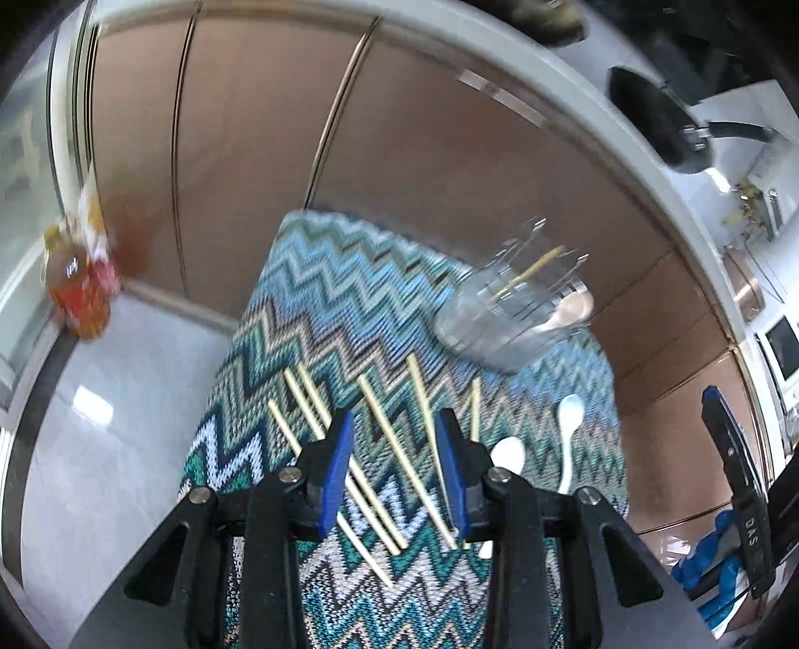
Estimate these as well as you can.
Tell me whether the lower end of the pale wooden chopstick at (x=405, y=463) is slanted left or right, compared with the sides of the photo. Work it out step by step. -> Ends: lower (x=454, y=548); upper (x=360, y=376)
Result: Right
